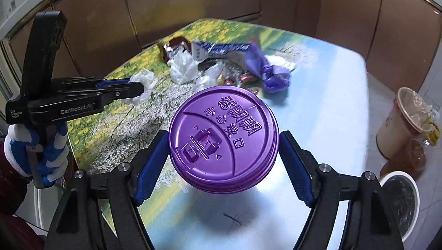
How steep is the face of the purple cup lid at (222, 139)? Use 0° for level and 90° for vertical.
15 degrees
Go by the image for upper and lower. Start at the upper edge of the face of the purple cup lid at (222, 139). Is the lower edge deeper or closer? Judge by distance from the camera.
Closer
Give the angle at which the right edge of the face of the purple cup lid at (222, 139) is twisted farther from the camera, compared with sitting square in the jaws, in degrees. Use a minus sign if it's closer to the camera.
-11
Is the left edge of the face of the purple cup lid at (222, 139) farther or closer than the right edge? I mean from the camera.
Farther
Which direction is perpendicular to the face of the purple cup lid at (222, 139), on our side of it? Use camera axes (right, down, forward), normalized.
(-0.19, -0.36, -0.91)
